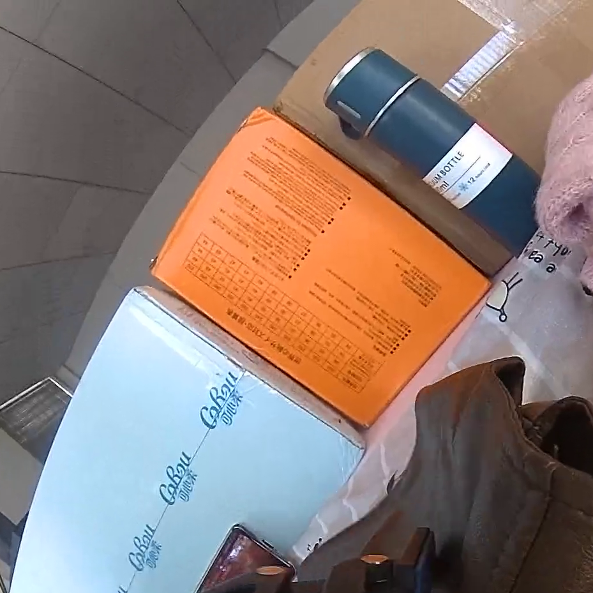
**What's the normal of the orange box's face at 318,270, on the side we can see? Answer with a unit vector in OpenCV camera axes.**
[-0.23, 0.22, -0.95]

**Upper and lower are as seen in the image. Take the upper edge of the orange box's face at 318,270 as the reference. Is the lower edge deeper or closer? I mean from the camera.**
deeper

